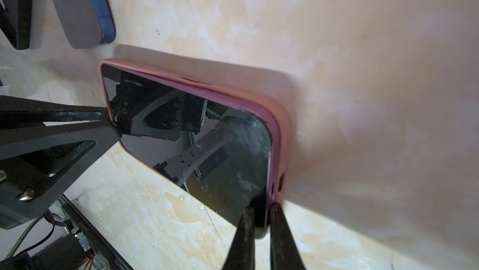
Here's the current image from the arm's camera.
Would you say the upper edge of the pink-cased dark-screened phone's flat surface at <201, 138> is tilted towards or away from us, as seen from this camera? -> Towards.
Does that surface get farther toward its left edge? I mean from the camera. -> Yes.
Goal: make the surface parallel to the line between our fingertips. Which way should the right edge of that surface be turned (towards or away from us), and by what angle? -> Turn it 31 degrees away from us.
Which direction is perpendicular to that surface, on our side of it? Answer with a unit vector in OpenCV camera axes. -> (-0.59, 0.38, -0.71)
